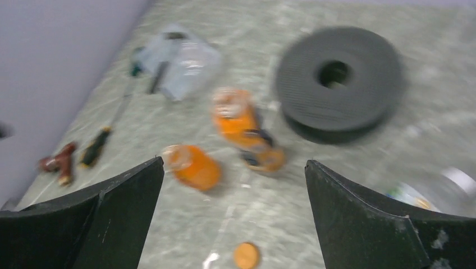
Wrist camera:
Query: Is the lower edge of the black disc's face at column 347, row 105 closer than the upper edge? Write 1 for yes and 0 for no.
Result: 1
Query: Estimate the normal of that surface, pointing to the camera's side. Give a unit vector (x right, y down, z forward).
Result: (-0.30, -0.40, -0.87)
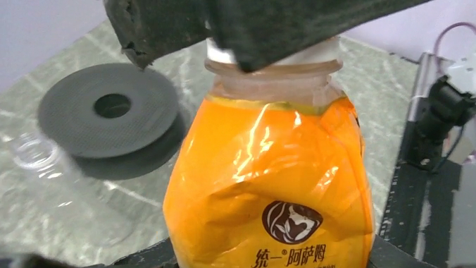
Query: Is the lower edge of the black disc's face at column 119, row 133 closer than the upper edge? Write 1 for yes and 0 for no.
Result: 1
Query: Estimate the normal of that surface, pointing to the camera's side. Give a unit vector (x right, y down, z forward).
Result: (0.00, -0.63, -0.77)
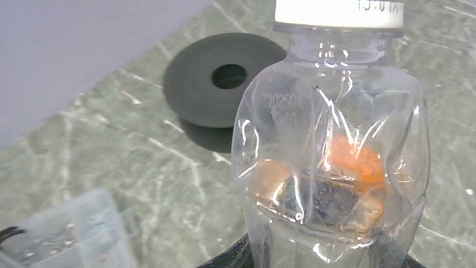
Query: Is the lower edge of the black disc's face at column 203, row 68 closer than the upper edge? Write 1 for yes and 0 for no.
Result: 1
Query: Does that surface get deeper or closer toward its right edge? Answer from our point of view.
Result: closer
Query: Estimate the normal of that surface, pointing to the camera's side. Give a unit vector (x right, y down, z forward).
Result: (-0.20, -0.61, -0.76)
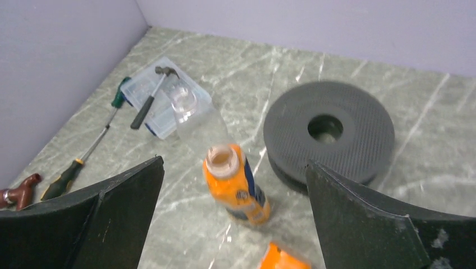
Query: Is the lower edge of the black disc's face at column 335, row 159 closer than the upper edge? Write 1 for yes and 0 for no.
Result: 1
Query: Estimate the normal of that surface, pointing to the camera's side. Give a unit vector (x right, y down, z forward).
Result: (-0.20, -0.50, -0.84)
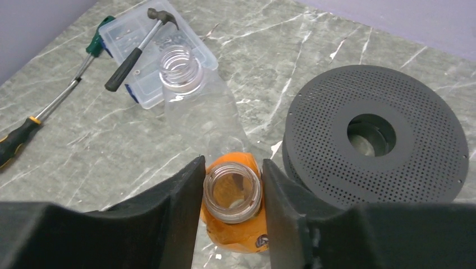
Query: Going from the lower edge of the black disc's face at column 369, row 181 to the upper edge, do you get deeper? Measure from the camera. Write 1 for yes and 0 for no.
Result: 1
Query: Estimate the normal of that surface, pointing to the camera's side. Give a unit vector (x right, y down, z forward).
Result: (-0.10, -0.40, -0.91)
